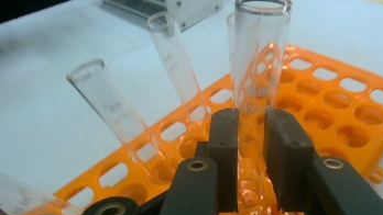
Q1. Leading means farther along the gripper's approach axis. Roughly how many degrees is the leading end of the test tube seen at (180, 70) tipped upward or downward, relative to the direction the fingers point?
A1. 54° down.

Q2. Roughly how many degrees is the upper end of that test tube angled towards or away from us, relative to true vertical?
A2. 4° towards.

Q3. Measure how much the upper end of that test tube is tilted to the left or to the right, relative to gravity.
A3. 4° left.

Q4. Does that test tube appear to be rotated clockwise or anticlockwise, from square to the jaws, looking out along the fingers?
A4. Anticlockwise.

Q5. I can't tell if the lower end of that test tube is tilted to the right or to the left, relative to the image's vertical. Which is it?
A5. Right.

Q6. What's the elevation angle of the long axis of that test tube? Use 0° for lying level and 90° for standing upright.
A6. 85°.

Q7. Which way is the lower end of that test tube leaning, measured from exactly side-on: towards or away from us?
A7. Away.

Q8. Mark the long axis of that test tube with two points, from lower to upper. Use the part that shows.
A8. (200, 120) and (156, 13)

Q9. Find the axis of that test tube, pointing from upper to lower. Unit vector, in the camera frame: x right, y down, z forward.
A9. [0.27, 0.65, 0.71]

